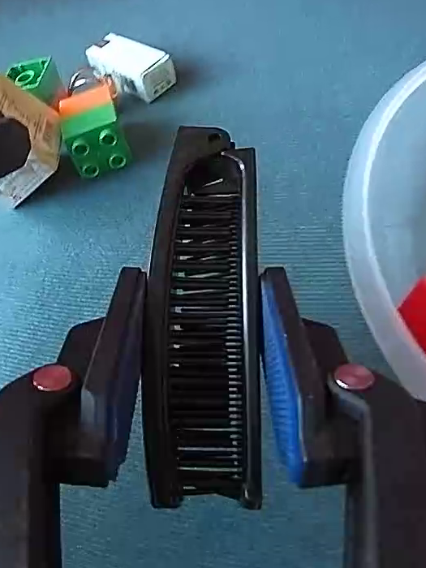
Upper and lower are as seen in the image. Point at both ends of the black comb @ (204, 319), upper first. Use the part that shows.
(210, 127) and (197, 509)

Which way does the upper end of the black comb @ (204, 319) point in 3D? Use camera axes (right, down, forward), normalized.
(0.02, -0.94, 0.35)

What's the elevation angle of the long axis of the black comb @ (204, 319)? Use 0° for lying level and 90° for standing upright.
11°

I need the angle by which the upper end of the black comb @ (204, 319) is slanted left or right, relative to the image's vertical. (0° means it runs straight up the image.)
2° right

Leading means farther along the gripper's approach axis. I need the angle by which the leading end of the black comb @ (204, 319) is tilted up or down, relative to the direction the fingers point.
40° up

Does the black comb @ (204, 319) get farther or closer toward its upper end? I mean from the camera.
Farther

